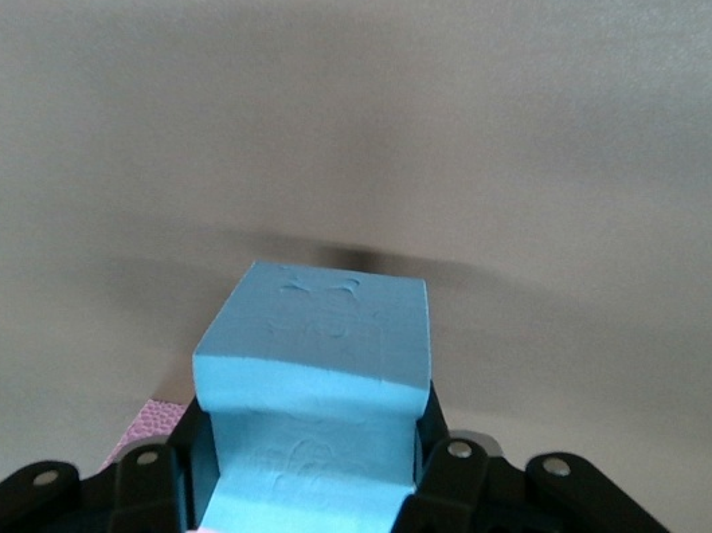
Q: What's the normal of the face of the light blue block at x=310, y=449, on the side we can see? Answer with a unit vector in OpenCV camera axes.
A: [-0.07, 0.35, -0.93]
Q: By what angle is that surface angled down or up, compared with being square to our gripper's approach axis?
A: 8° down.
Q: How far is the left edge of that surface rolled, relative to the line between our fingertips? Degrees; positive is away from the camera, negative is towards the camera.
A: 5
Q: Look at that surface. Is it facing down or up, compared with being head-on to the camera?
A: Down.
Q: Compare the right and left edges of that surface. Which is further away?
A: The left edge.
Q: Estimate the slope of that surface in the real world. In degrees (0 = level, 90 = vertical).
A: 6°.
